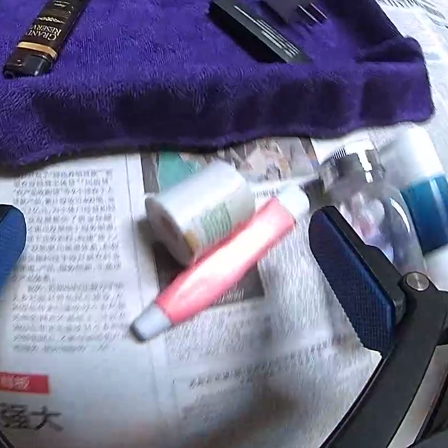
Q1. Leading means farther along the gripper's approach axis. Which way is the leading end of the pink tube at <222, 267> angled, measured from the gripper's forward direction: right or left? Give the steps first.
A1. Ends: right <304, 191>; left <133, 335>
Axis, left to right (right, down, forward): [0.71, -0.59, 0.39]
Fingers: [-0.16, -0.56, 0.81]
Result: right

